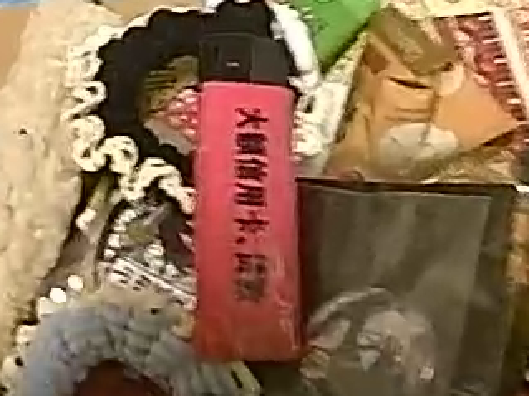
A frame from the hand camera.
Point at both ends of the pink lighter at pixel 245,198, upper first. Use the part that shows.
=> 246,35 and 246,360
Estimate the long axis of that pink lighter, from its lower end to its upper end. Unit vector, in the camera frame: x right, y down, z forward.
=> [0.00, -0.94, 0.35]
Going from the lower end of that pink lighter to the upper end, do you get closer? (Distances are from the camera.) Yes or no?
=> No
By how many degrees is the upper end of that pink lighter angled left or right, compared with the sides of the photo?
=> 0°
